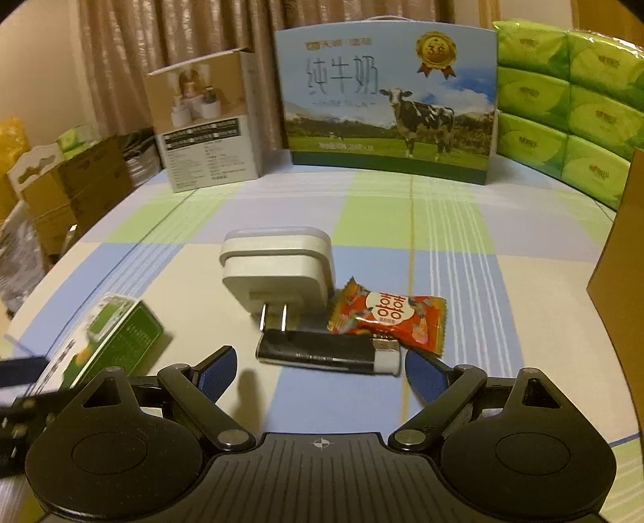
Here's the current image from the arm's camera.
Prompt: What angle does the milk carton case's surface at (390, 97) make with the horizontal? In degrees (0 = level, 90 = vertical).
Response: 88 deg.

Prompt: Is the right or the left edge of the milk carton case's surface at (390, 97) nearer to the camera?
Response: Right.

